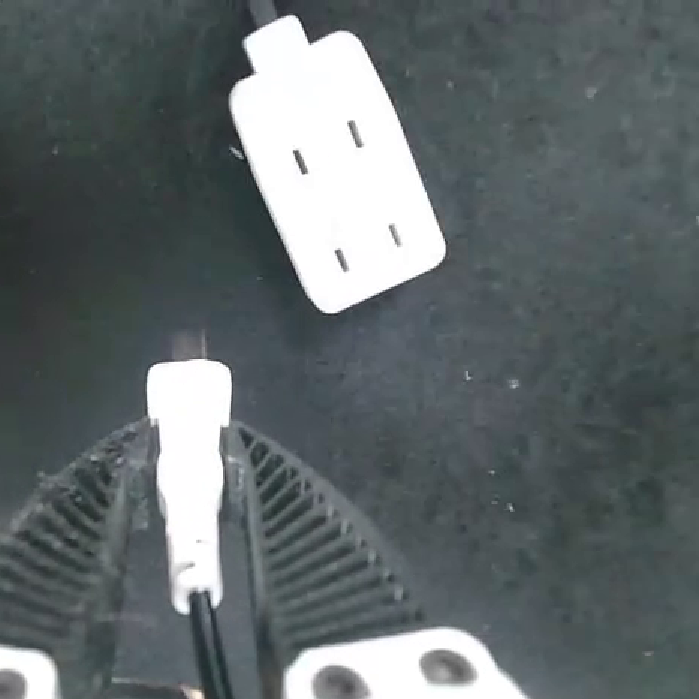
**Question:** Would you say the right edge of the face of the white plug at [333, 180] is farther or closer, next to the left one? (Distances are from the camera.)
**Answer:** Farther

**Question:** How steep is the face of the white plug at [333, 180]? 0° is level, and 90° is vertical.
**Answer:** 3°

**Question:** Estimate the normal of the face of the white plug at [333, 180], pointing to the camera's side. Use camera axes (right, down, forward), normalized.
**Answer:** x=0.17, y=0.24, z=-0.96

